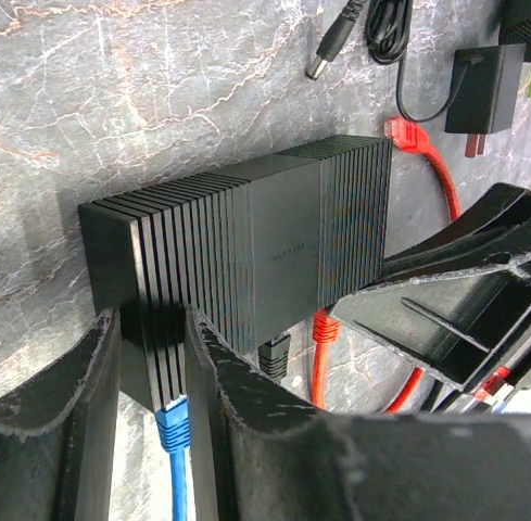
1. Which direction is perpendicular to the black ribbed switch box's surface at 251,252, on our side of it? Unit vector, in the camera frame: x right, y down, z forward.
x=0.76, y=0.21, z=-0.62
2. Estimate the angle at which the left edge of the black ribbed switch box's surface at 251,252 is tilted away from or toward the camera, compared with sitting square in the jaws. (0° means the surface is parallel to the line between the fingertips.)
Toward by 37 degrees.
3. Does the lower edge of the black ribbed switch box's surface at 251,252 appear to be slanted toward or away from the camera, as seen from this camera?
Away.
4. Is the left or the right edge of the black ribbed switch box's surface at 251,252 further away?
Right.
